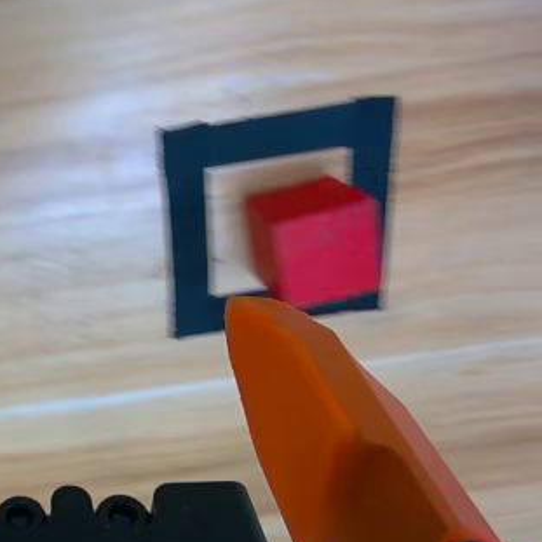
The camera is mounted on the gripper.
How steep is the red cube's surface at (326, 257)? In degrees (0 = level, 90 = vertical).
4 degrees
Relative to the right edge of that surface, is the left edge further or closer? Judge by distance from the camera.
Closer
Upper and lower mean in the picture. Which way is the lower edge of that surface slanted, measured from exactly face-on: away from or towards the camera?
Away
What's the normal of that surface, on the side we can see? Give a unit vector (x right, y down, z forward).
[0.31, 0.30, -0.90]
